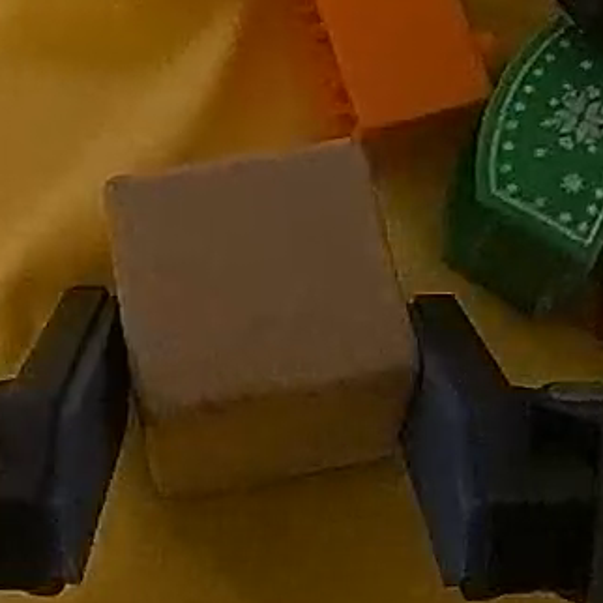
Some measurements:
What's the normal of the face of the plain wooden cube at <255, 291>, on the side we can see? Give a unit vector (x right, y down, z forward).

(-0.02, -0.42, -0.91)

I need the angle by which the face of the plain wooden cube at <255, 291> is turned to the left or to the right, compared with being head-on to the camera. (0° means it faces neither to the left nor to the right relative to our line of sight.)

to the left by 3 deg

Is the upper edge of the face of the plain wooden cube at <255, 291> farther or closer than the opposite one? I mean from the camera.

farther

